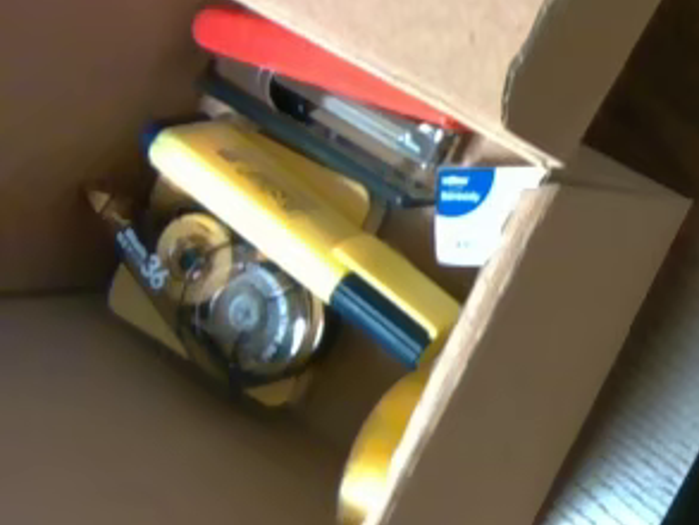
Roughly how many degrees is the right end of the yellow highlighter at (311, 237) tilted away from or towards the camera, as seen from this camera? 32 degrees towards the camera
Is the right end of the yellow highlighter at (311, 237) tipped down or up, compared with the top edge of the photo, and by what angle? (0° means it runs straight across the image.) 39 degrees down
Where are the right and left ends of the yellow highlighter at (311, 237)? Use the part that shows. (441, 341) and (163, 118)
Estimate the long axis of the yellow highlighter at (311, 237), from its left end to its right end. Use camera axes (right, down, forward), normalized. x=0.66, y=0.59, z=-0.47
